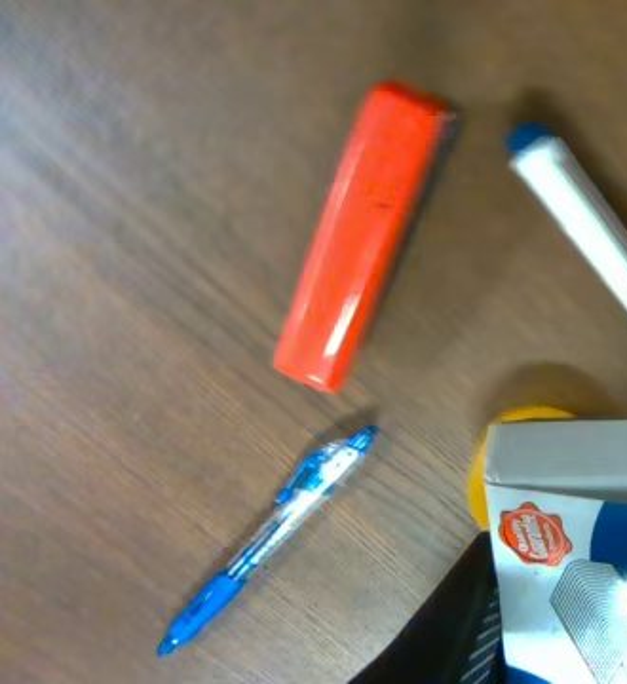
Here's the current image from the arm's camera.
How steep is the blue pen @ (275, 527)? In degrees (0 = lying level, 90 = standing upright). 1°
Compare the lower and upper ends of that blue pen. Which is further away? lower
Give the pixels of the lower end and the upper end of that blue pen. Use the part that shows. (164, 657) and (366, 421)
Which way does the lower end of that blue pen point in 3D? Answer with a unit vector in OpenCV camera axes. [-0.53, 0.73, 0.43]
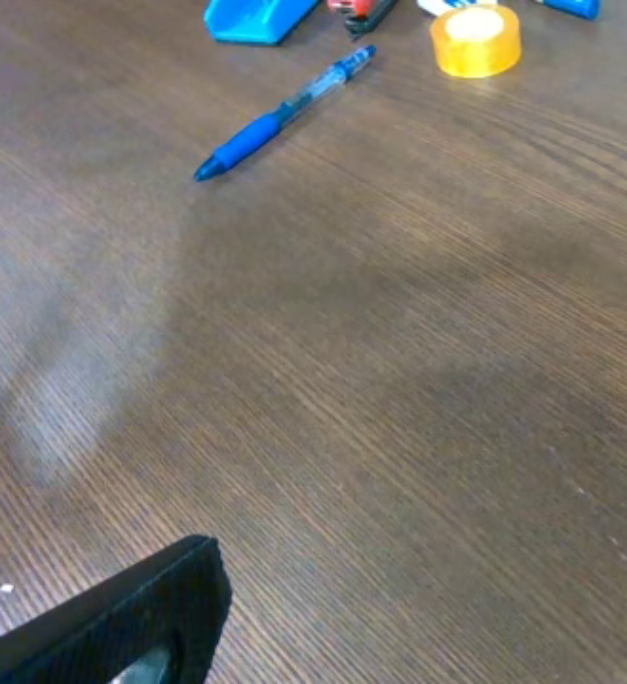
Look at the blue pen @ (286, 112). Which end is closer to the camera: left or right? left
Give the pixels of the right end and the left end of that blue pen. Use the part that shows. (374, 47) and (196, 179)
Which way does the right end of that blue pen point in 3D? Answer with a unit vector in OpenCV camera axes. [0.65, -0.70, 0.29]
